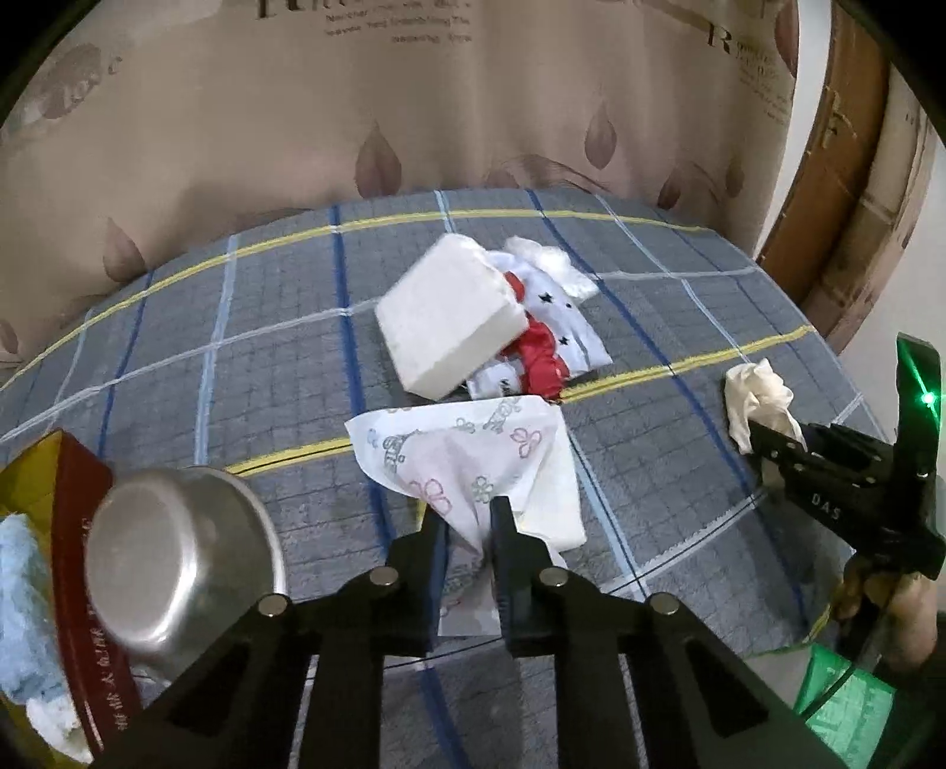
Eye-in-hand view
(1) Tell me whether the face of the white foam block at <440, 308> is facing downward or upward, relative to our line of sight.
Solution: Up
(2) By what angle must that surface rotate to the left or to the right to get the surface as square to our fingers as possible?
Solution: Turn it 39° right
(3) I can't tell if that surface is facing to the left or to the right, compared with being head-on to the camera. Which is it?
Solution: Left
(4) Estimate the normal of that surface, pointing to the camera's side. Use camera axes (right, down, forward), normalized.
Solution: x=-0.56, y=-0.22, z=-0.80
